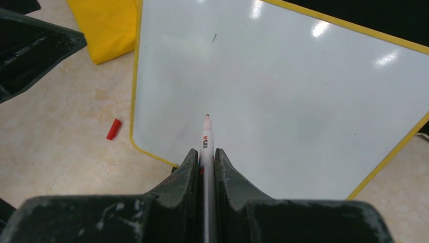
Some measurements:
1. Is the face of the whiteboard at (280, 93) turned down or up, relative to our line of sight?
Down.
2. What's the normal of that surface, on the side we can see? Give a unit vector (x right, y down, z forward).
(-0.30, 0.46, -0.84)
